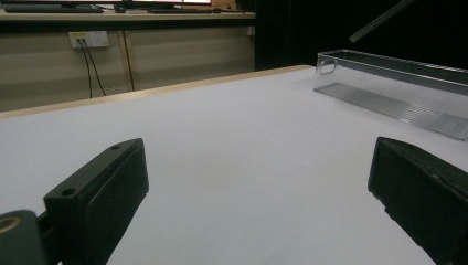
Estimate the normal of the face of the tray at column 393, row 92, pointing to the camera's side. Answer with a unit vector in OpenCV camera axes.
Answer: [-0.77, 0.33, -0.54]
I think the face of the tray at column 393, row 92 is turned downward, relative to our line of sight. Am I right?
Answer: Yes
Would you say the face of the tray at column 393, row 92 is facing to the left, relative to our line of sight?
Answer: Yes
